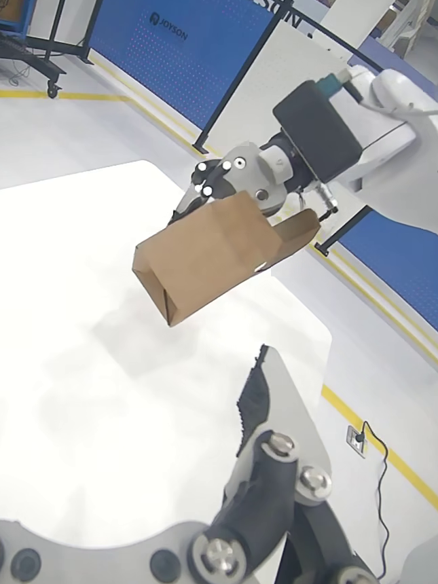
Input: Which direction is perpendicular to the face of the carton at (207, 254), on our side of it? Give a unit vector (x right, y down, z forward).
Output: [0.30, -0.16, -0.94]
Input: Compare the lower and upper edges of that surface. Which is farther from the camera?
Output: The upper edge
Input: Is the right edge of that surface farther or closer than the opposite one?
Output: Farther
